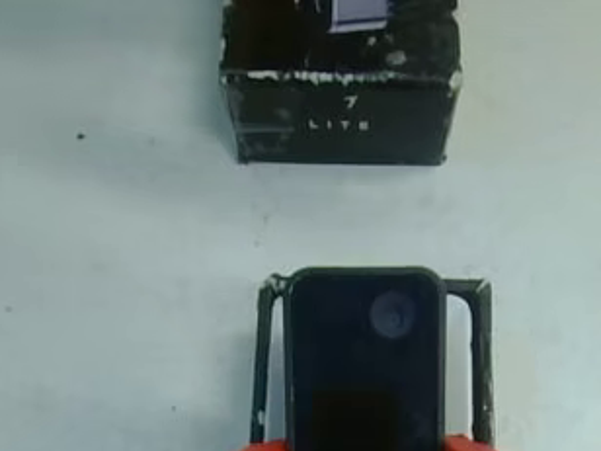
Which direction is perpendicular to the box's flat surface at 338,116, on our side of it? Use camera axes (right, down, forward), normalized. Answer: x=-0.02, y=0.78, z=-0.63
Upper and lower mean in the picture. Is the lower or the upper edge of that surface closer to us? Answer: the upper edge
